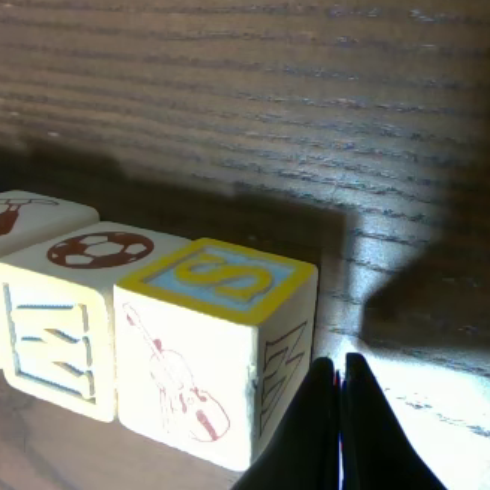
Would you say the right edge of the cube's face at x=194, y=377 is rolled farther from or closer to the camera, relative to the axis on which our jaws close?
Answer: closer
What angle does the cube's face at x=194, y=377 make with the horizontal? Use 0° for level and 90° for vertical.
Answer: 1 deg
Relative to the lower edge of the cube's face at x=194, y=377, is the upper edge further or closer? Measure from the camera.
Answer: closer
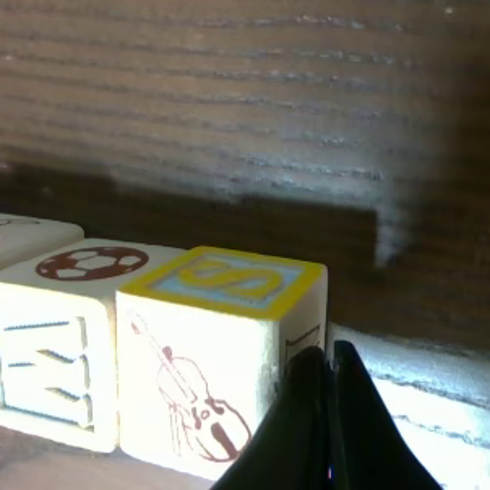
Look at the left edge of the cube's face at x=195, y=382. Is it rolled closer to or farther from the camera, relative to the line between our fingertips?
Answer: farther
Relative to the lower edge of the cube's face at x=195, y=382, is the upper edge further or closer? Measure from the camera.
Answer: closer
